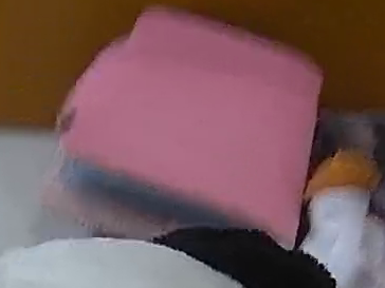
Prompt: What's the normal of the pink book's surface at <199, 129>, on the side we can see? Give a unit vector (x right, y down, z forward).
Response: [0.24, -0.79, -0.56]

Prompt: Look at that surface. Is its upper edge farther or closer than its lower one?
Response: Farther

